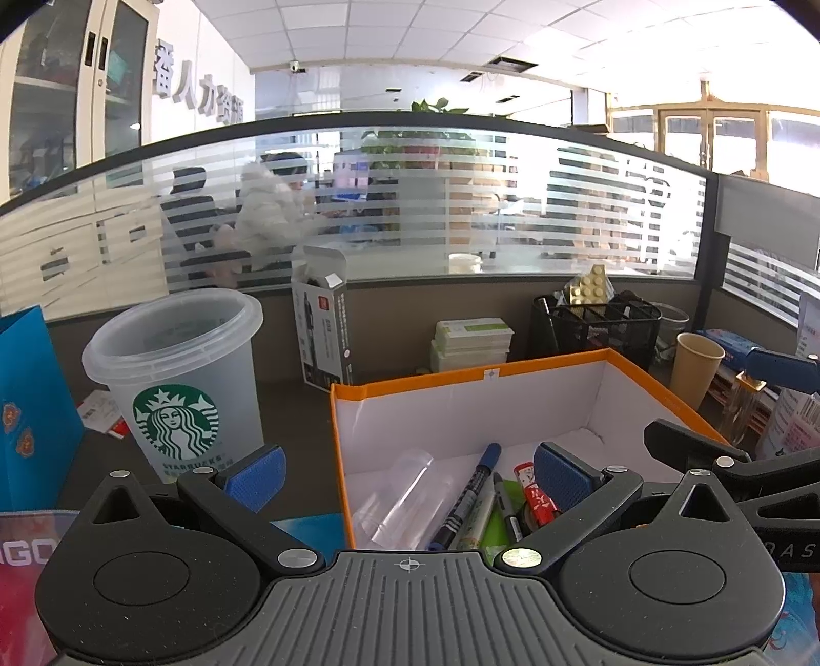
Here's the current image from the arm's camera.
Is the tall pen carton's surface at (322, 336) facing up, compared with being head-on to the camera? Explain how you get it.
Normal (right, down, forward): (-0.55, 0.37, -0.75)
Result: no
